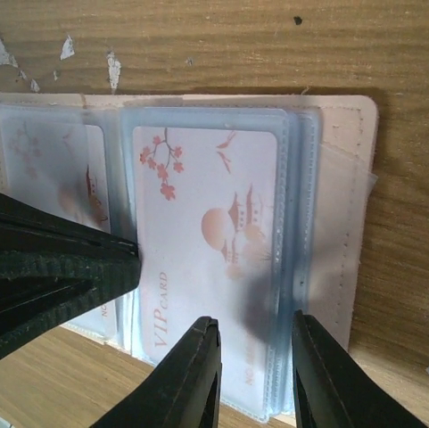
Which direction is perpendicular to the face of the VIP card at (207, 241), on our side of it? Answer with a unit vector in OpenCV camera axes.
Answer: x=-0.57, y=0.20, z=-0.80
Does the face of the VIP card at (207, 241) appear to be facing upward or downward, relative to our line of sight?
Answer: Down.
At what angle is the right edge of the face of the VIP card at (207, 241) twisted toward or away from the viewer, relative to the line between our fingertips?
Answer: 28 deg toward.
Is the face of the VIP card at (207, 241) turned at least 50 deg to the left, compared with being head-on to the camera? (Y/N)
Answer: N
